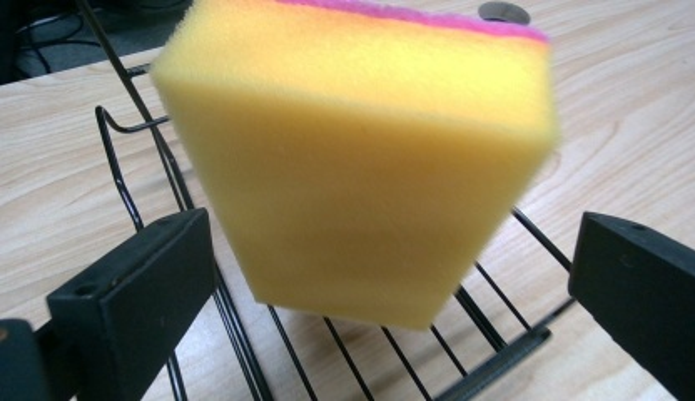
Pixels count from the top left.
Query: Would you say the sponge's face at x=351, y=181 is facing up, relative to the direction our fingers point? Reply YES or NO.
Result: NO
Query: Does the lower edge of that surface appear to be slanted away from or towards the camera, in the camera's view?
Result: away from the camera
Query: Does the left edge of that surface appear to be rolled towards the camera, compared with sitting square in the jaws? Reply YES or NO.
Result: NO
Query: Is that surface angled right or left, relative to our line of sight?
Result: left
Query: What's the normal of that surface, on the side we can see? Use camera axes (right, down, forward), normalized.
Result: (-0.17, 0.80, -0.58)
